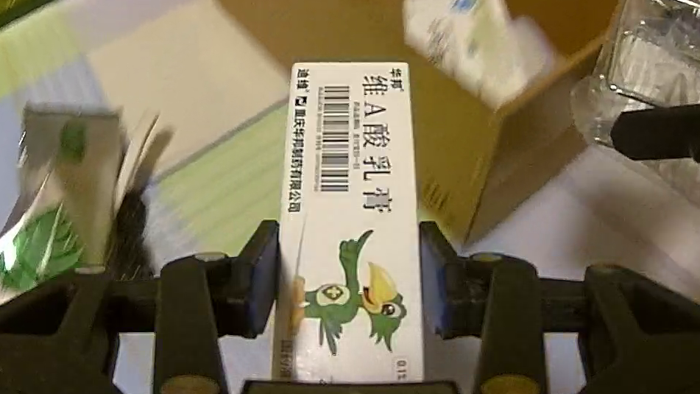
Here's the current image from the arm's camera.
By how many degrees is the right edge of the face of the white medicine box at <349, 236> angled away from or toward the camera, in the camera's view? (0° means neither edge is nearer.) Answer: 3° toward the camera
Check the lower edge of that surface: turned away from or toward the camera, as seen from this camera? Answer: toward the camera
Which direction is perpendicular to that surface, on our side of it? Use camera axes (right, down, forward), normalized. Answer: [-0.06, -0.43, -0.90]
